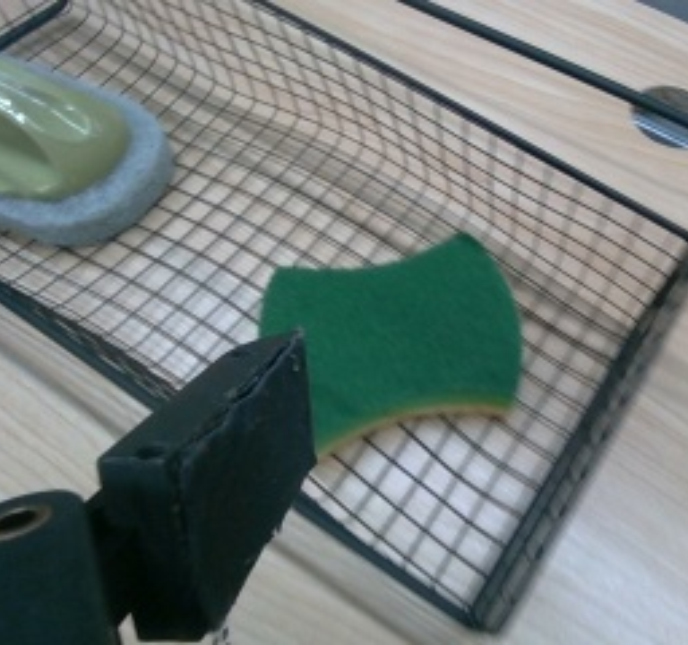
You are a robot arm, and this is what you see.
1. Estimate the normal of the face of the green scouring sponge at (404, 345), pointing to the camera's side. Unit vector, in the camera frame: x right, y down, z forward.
[-0.18, -0.48, -0.86]
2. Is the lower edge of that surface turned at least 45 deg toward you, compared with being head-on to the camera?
nope
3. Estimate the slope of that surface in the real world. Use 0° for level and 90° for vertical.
3 deg
